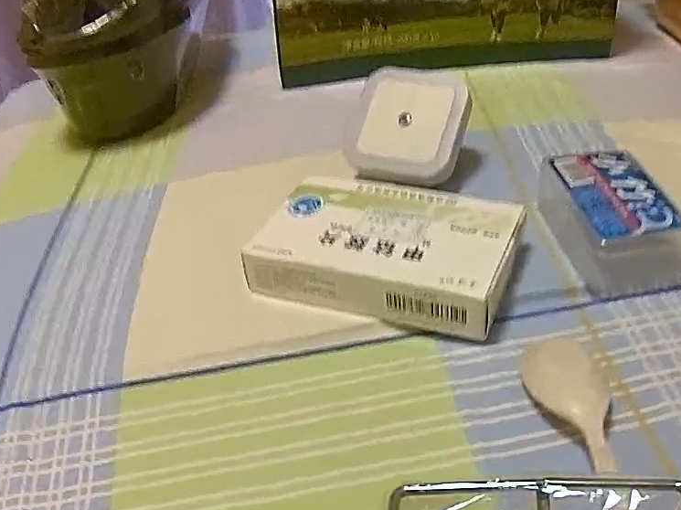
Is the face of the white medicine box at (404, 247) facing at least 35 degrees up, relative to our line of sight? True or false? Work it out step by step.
Normal (right, down, forward): [-0.12, -0.78, -0.61]
Result: True.
